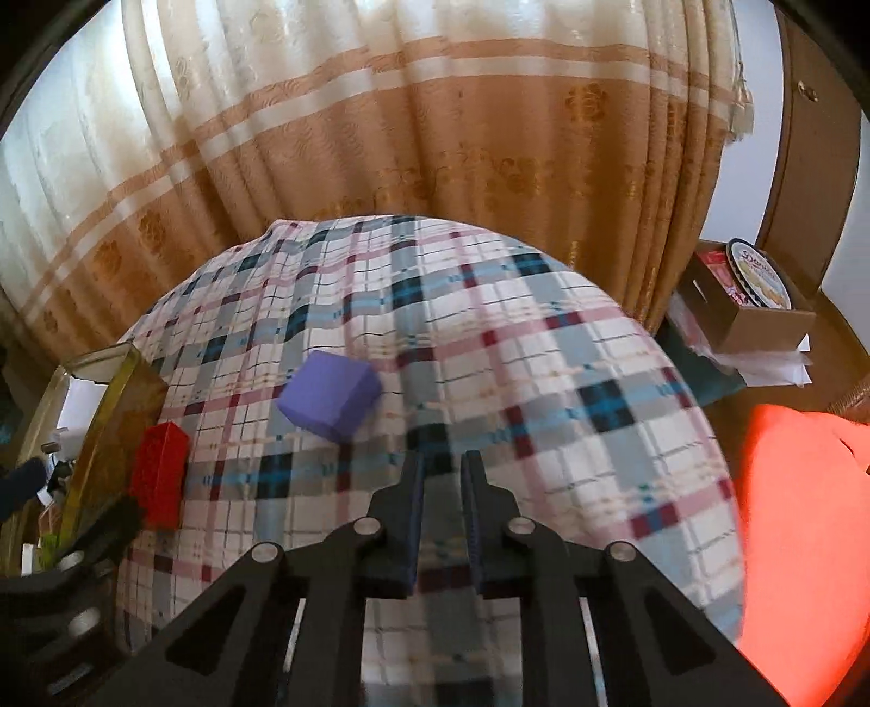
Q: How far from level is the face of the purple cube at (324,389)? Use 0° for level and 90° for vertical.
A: 3°
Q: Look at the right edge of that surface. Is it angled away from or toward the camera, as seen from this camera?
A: toward
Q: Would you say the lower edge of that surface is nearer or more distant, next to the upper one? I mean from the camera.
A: nearer
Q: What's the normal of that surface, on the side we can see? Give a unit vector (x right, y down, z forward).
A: [-0.15, -0.64, -0.75]
